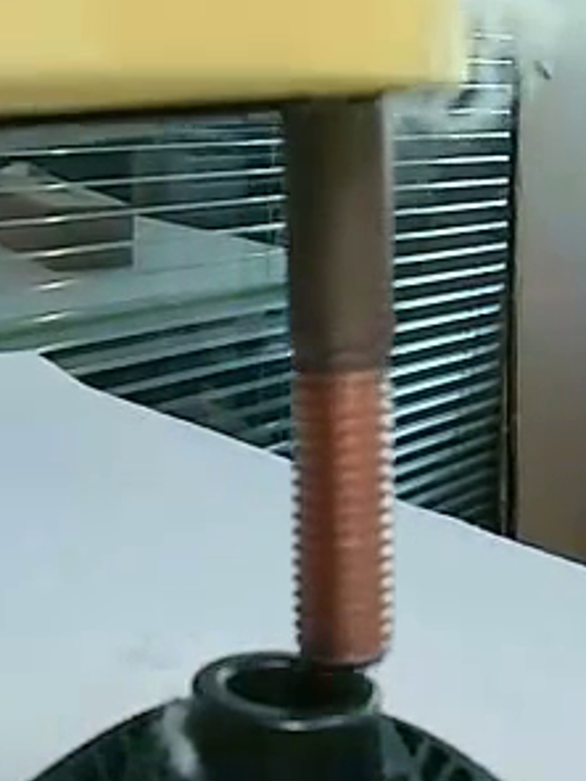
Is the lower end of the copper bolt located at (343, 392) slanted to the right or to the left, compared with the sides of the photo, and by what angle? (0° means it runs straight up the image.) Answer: 0°
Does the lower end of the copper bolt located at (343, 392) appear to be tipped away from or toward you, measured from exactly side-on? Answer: away from me
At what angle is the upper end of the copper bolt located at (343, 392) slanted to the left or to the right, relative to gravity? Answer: to the left by 4°
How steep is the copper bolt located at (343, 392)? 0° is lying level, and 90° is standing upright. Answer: 79°
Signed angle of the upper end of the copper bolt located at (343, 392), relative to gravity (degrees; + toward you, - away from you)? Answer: -10
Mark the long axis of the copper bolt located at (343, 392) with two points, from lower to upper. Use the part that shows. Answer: (345, 666) and (340, 99)
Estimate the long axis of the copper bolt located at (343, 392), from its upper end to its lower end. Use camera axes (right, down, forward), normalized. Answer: (0.02, 0.99, 0.13)
